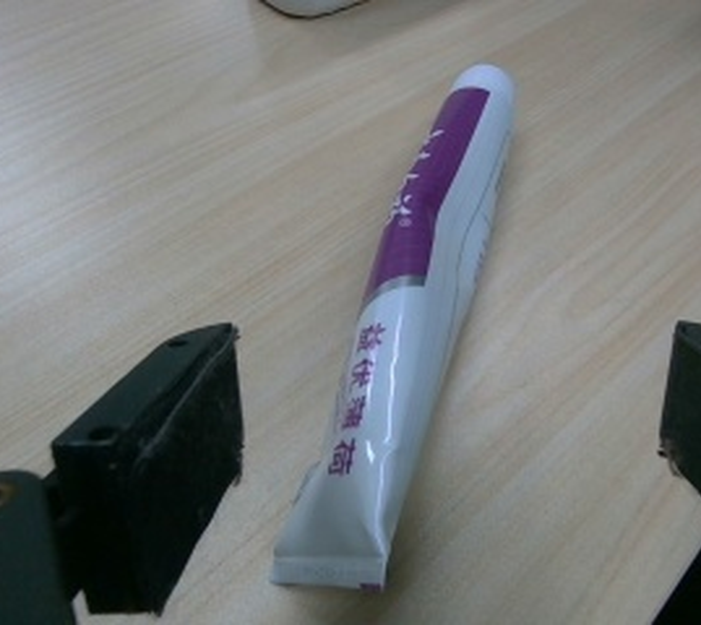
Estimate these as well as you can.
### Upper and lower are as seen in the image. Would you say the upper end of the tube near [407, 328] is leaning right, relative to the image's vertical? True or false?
true

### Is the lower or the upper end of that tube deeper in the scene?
the upper end

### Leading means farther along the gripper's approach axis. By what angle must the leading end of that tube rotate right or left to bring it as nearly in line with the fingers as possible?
turn it 17 deg left

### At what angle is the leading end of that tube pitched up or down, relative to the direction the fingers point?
33 deg up

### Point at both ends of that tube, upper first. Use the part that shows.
[491, 65] and [321, 598]

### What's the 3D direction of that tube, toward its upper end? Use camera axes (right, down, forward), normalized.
(0.31, -0.76, 0.57)

